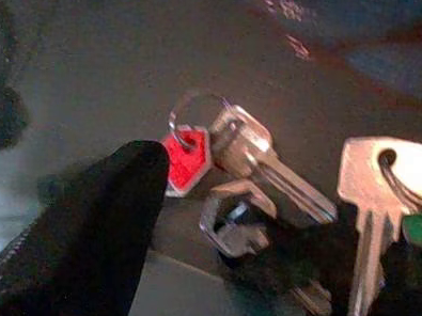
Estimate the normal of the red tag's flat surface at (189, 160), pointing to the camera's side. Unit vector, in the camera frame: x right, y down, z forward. x=-0.52, y=-0.26, z=-0.82
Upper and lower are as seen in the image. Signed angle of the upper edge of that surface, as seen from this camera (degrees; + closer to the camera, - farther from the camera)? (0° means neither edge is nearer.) -18
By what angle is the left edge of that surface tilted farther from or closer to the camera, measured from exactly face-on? Farther by 35 degrees
